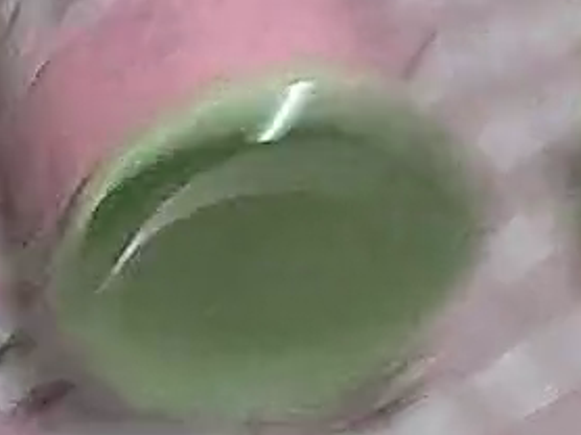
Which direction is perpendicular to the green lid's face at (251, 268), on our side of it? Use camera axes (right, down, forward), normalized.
x=0.26, y=0.65, z=-0.71
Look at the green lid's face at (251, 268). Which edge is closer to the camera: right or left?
the left edge
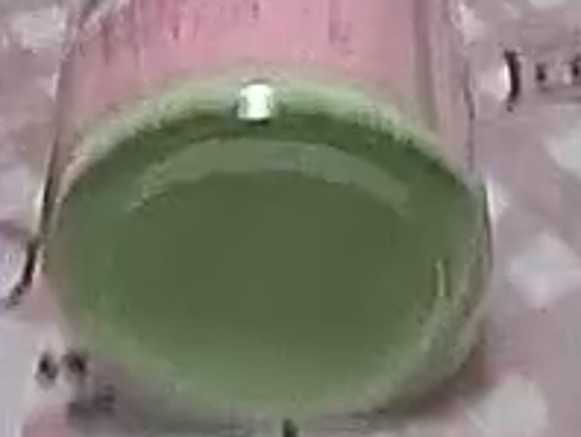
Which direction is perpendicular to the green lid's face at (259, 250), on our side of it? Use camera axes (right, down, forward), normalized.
x=0.01, y=0.62, z=-0.79
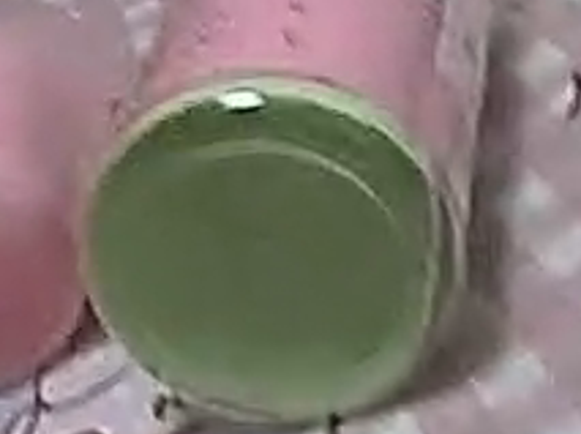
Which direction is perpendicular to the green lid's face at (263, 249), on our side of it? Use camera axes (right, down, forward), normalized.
x=-0.15, y=0.53, z=-0.84
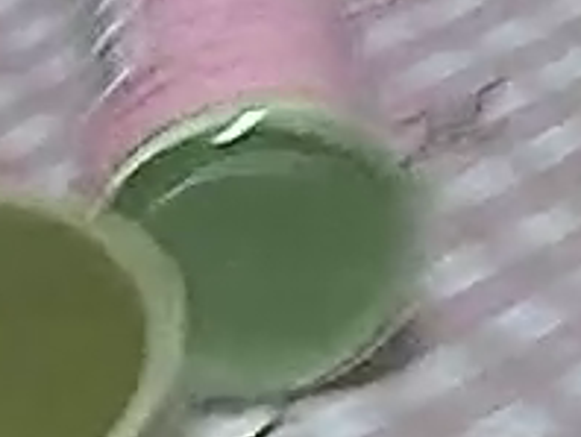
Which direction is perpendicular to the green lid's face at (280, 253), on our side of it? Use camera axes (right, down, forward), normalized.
x=0.13, y=0.52, z=-0.85
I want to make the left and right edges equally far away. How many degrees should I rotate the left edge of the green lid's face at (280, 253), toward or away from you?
turn it 9° away from me
